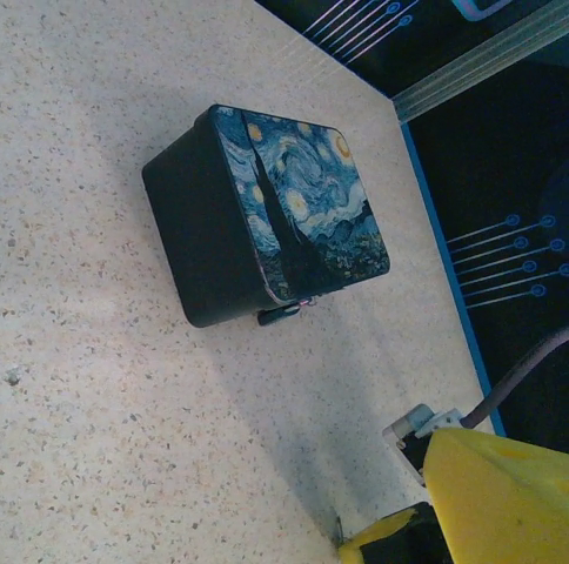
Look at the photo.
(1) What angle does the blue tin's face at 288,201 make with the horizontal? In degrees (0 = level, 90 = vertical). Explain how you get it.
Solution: Normal (right, down, forward): [0.77, -0.29, -0.57]
Up: [0.77, -0.30, -0.56]
Result: 1 degree
